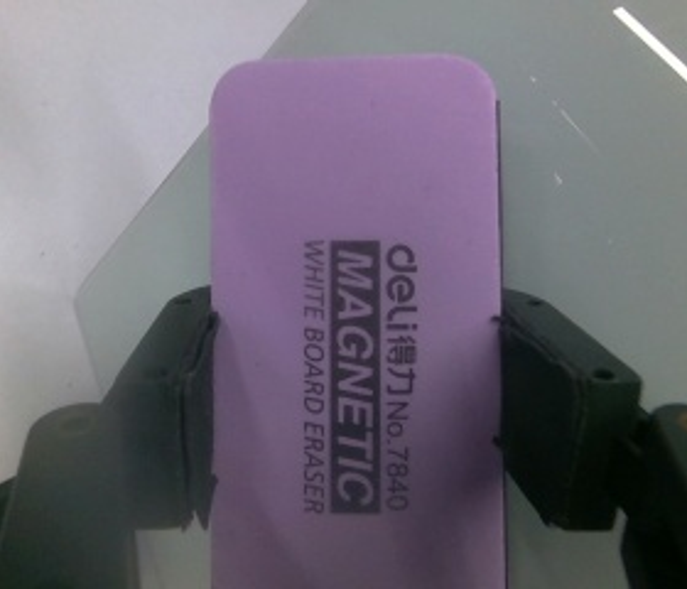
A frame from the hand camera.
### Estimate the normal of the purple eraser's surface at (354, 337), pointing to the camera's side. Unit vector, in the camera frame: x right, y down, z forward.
(0.02, -0.06, -1.00)

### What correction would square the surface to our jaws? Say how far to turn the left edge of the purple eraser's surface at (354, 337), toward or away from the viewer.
turn it toward the viewer by 4°

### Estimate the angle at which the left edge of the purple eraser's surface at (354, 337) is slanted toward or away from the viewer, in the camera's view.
toward by 2°

